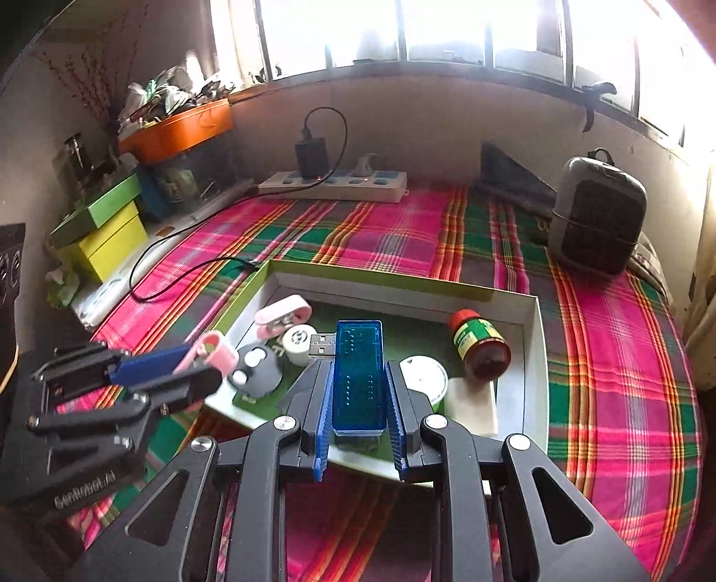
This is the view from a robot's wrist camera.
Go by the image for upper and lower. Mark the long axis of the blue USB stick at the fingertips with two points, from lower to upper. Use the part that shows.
(359, 436) and (358, 320)

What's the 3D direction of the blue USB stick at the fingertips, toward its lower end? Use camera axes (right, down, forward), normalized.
[0.01, 0.80, -0.60]

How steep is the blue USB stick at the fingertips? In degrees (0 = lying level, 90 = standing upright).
10°

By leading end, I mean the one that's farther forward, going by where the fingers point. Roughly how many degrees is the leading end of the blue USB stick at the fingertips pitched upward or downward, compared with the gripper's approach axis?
41° up

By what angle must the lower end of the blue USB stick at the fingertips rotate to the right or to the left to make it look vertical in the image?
turn it 1° left

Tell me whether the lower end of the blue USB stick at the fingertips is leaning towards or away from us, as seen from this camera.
towards

